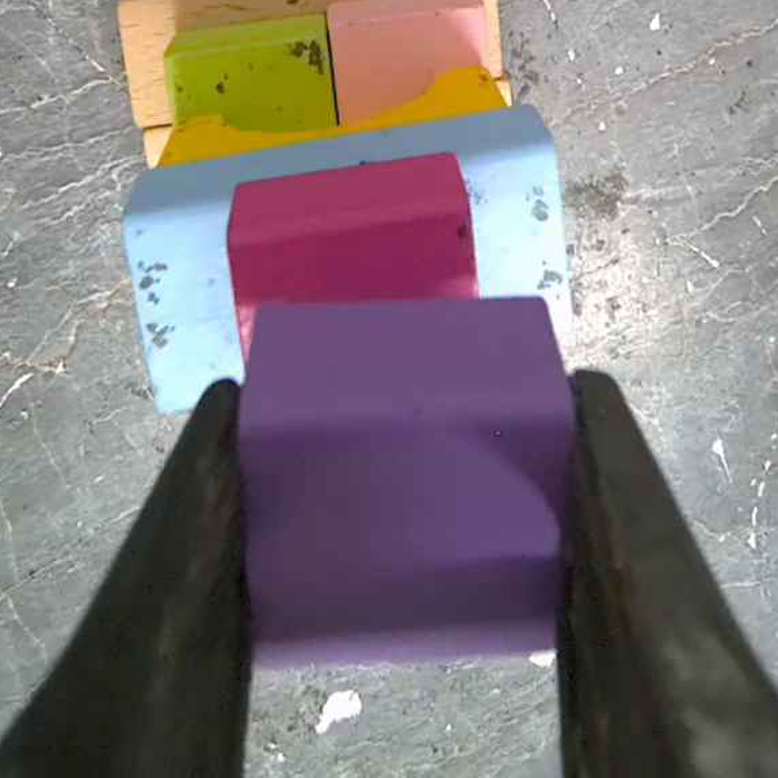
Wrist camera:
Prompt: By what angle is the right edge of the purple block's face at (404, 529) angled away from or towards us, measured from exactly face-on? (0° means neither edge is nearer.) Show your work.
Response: Normal (right, down, forward): (0.00, 0.51, -0.86)
Result: Away from us by 1 deg.

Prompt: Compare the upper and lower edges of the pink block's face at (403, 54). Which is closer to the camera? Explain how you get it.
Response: Normal (right, down, forward): (0.06, 0.46, -0.88)
Result: The upper edge.

